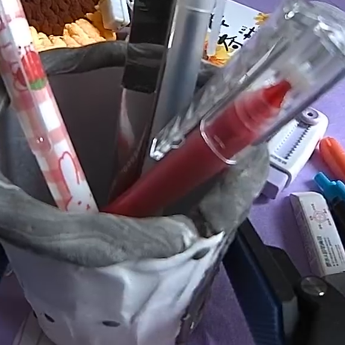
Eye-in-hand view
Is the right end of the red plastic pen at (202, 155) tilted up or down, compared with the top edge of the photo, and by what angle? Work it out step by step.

Ends: right (288, 82); left (113, 224)
Result: Up by 39 degrees

